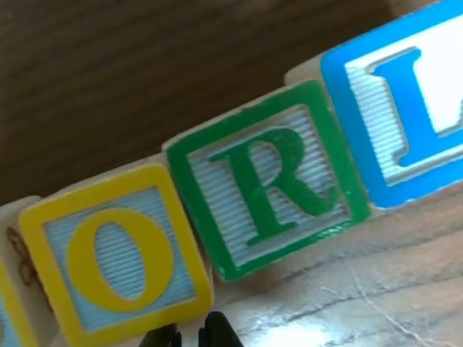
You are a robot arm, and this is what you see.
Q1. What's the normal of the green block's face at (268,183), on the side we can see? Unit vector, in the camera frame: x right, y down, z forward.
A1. [0.07, 0.11, -0.99]

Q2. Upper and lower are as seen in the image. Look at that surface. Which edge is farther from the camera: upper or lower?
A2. The lower edge.

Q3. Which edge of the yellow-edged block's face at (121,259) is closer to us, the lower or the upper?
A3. The upper edge.

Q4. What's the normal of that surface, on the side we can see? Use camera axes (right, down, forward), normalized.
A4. [0.07, 0.13, -0.99]

